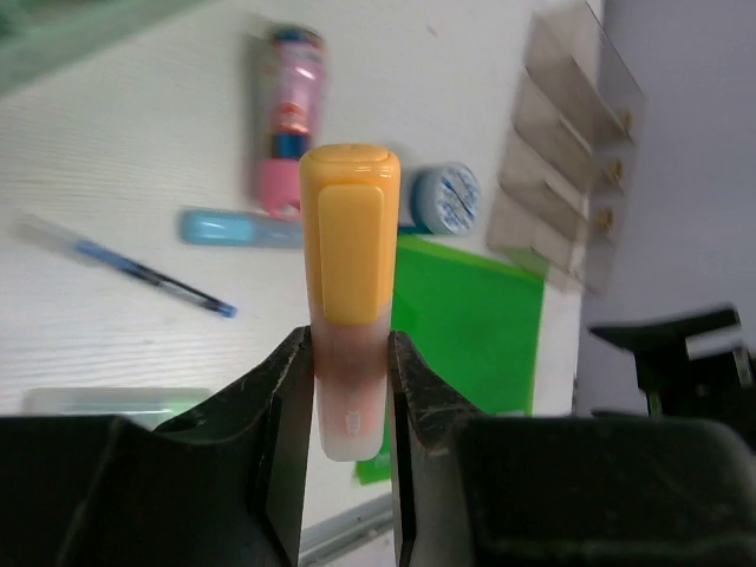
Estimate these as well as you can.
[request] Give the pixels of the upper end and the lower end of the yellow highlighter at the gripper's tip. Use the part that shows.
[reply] (347,144) and (354,460)
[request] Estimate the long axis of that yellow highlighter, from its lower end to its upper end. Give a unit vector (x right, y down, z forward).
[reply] [0.02, -0.80, -0.60]
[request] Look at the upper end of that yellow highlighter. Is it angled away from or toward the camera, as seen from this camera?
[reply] toward the camera
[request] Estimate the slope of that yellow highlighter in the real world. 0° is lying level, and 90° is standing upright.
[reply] 22 deg
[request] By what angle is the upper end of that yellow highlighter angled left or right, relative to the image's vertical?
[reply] 1 deg left
